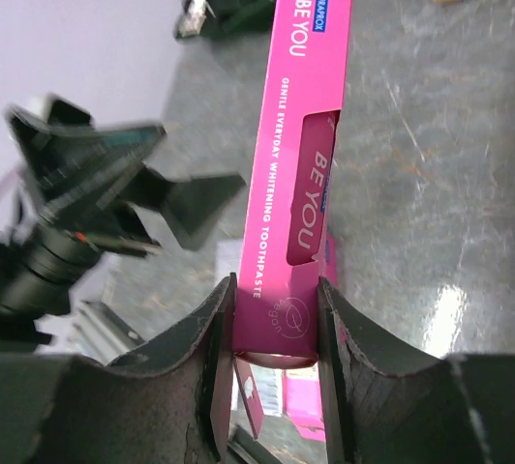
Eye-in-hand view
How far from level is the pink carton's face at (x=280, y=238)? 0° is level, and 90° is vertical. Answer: 40°.
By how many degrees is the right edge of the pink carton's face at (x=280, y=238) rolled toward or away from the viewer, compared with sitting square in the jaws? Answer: 0°.
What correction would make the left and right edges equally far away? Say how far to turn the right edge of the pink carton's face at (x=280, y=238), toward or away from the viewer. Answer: 0°.
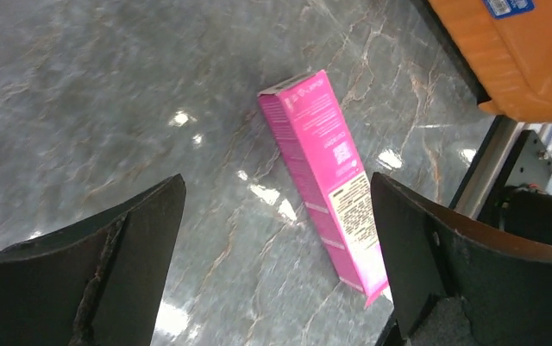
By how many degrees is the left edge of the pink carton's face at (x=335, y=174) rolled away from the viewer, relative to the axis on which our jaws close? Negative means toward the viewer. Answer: -26
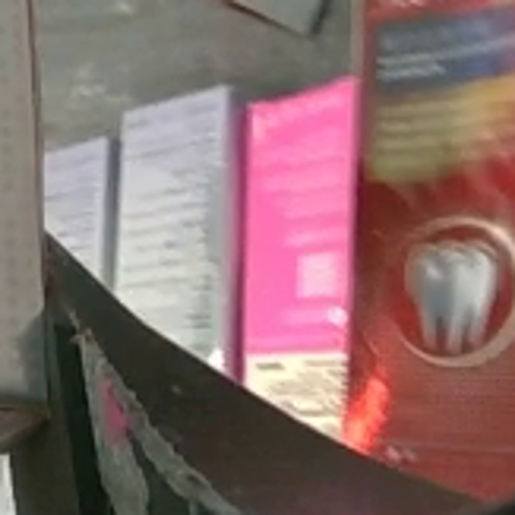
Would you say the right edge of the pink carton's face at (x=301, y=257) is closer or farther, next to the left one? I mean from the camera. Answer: Closer.
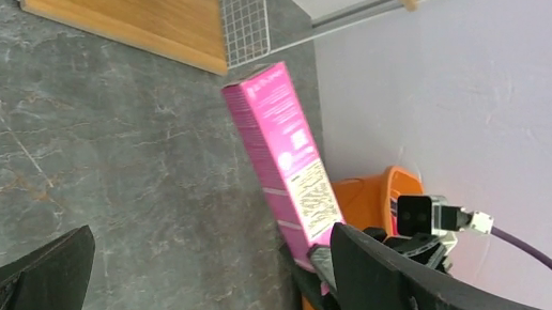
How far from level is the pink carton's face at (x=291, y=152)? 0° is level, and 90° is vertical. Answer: 28°.
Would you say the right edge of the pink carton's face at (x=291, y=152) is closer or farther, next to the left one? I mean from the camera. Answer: Farther.
